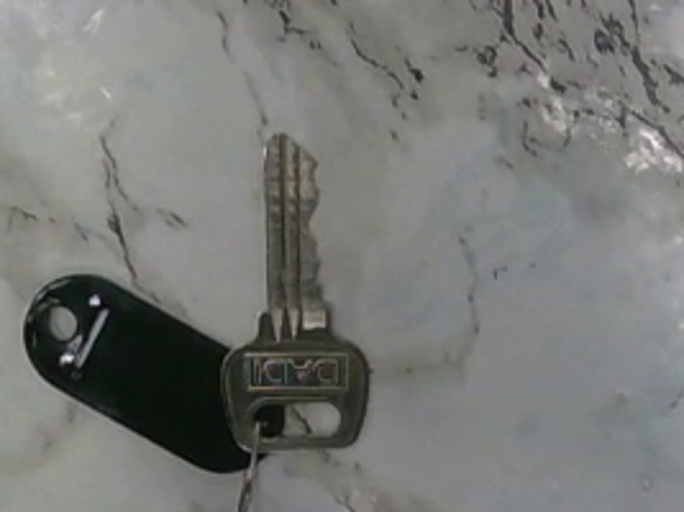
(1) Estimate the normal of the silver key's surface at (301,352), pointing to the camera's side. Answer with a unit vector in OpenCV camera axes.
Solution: [0.02, 0.16, -0.99]
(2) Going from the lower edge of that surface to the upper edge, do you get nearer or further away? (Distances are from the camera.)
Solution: nearer
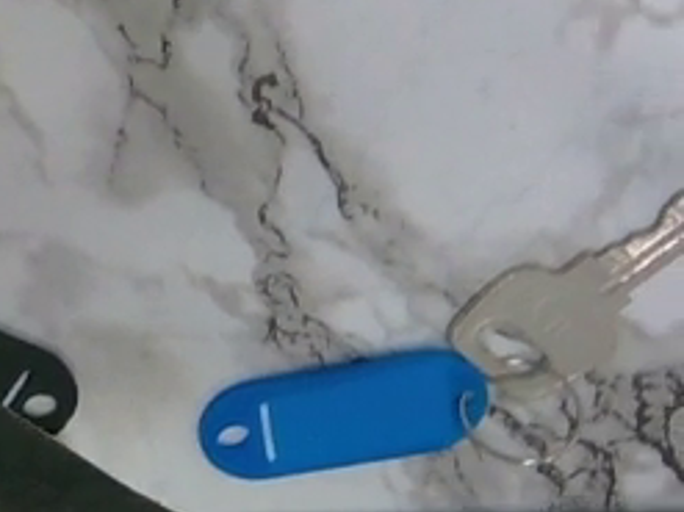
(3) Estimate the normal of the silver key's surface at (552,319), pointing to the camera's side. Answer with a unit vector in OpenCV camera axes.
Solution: [0.36, 0.48, -0.80]
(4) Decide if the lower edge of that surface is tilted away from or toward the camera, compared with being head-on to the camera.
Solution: away
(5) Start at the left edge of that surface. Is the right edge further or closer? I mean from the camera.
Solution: further
